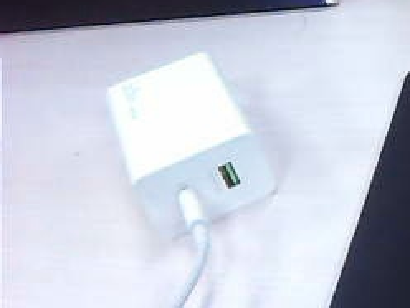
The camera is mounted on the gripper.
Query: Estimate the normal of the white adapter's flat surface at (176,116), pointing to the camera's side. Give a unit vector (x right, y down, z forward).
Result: (-0.35, -0.73, -0.59)
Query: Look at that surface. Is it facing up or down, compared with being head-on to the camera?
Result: up
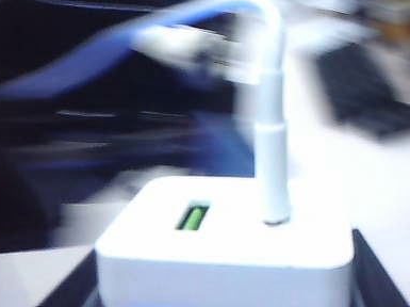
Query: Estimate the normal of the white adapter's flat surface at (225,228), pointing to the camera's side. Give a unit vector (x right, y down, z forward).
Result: (-0.07, -0.88, -0.47)
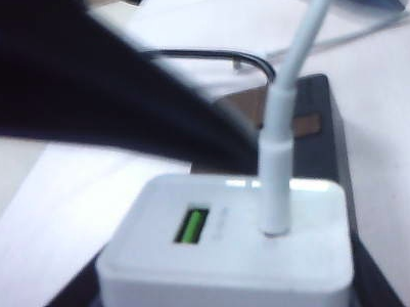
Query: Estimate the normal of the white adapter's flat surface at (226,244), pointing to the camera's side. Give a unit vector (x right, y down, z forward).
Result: (-0.09, -0.83, -0.55)
